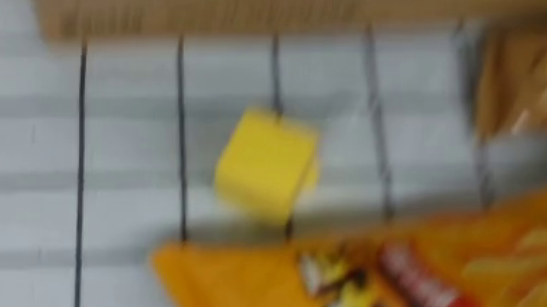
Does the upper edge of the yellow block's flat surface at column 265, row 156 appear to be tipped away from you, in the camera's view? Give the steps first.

Normal (right, down, forward): x=0.05, y=-0.49, z=-0.87
Result: yep

